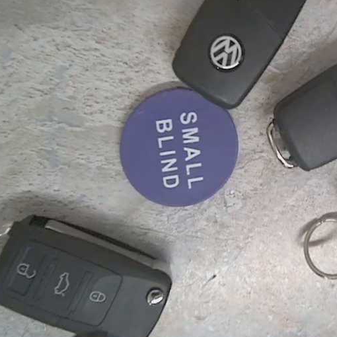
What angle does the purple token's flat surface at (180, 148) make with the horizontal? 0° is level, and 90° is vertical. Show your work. Normal (right, down, forward): (-0.01, 0.32, -0.95)
Up: (0.00, 0.33, -0.95)
Result: 1°
